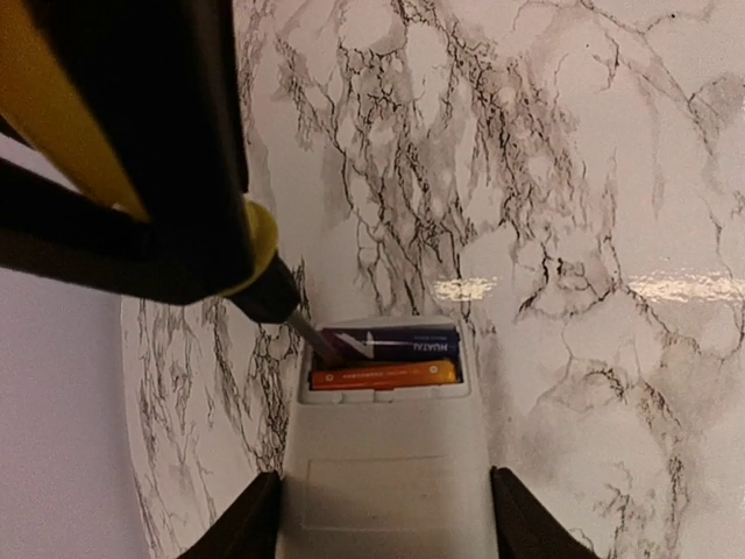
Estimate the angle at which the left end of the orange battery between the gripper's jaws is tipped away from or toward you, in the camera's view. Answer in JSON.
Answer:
{"direction": "away", "degrees": 4}
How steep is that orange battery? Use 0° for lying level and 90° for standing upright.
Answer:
29 degrees
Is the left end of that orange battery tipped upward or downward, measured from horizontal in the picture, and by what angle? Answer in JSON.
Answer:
{"direction": "down", "degrees": 5}
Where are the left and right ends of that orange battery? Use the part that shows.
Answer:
column 311, row 383 and column 455, row 369
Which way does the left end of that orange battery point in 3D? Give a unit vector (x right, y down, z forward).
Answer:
[-0.99, 0.11, 0.07]
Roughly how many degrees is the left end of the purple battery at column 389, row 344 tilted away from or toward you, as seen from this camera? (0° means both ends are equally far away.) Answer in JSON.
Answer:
{"direction": "away", "degrees": 2}
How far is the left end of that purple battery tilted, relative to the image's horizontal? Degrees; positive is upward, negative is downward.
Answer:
0
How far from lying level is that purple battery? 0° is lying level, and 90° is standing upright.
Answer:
30 degrees
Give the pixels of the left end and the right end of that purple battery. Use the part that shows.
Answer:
column 320, row 344 and column 459, row 344
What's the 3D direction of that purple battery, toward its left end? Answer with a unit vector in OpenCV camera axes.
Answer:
[-1.00, 0.01, 0.07]
